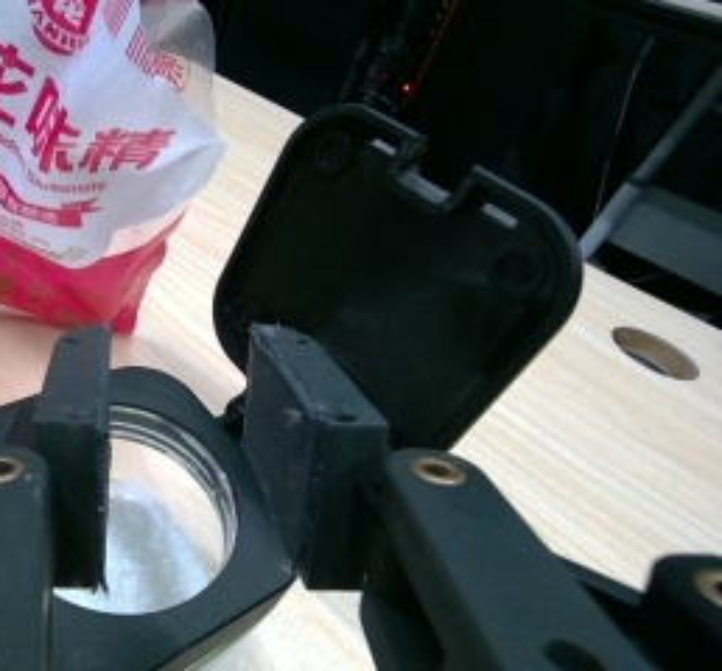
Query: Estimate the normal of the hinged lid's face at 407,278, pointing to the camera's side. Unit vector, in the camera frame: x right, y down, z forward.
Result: [-0.54, 0.09, -0.84]
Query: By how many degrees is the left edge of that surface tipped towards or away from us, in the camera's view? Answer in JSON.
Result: {"direction": "away", "degrees": 29}
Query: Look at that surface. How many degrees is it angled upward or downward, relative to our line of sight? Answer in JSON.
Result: {"direction": "down", "degrees": 1}
